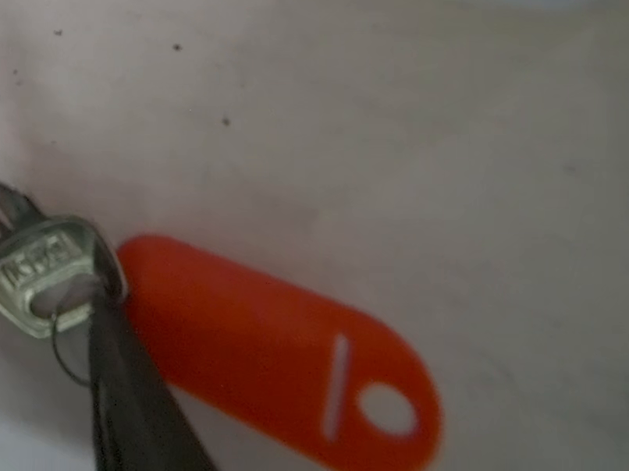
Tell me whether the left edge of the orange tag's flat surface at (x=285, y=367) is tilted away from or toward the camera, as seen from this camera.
Toward the camera.
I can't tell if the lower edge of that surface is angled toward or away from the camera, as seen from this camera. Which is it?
Away from the camera.
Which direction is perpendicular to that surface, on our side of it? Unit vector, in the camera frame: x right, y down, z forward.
[0.28, 0.23, -0.93]
